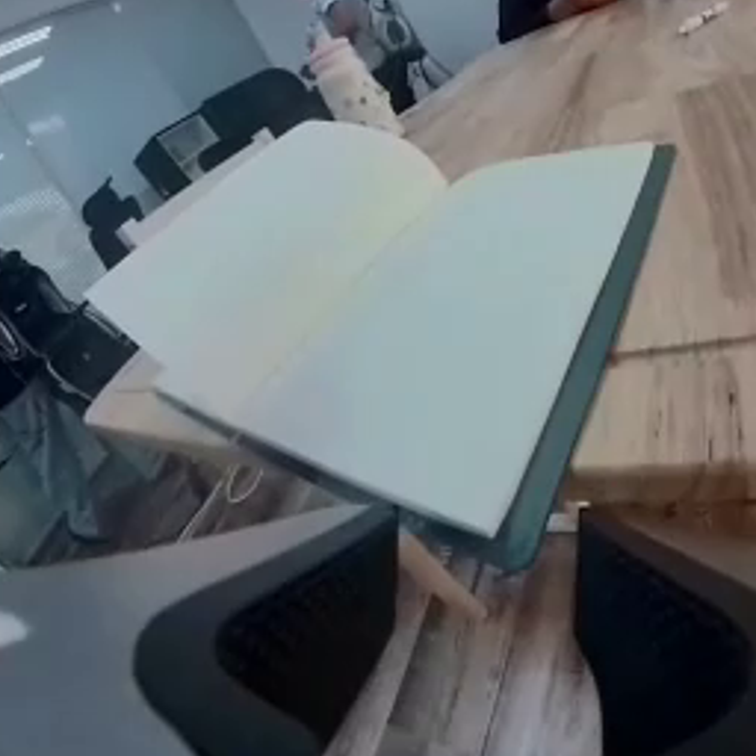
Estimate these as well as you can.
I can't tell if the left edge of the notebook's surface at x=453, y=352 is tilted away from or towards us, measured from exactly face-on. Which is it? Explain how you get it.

Normal (right, down, forward): x=-0.52, y=-0.64, z=-0.57
Result: Away

